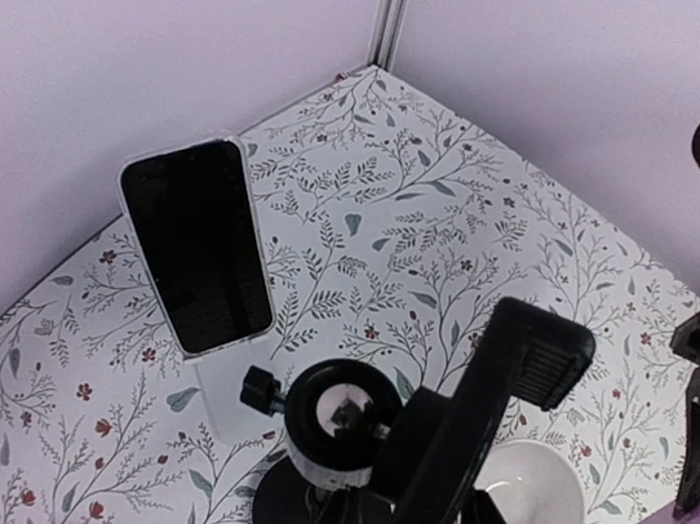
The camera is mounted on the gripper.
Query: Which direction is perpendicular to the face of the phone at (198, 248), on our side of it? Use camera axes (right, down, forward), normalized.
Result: x=0.40, y=0.53, z=-0.75
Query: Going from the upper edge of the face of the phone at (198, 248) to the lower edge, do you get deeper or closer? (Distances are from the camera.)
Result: Deeper.
